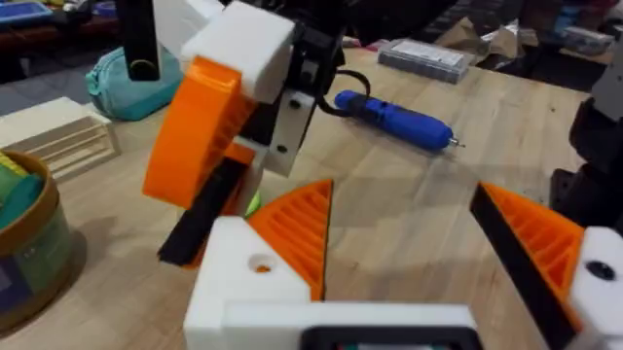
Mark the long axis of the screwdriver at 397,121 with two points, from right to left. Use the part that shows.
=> 463,148 and 335,96
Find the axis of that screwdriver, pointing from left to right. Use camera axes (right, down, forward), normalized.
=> [0.77, 0.43, -0.48]
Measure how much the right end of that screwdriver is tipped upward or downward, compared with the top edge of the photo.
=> 22° down
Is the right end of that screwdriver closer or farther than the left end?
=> closer
